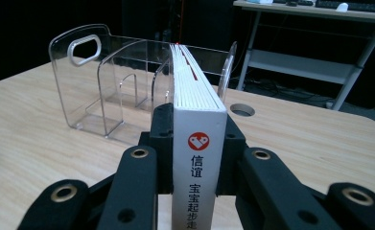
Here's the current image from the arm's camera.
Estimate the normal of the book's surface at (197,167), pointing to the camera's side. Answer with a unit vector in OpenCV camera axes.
x=0.07, y=0.39, z=-0.92
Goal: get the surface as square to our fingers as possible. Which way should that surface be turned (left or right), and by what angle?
0 deg
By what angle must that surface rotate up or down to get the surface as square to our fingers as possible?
turn it 5 deg up
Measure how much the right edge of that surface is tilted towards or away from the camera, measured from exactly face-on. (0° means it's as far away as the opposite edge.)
7 deg away
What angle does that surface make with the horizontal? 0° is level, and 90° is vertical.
79 deg
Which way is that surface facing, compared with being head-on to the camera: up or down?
down
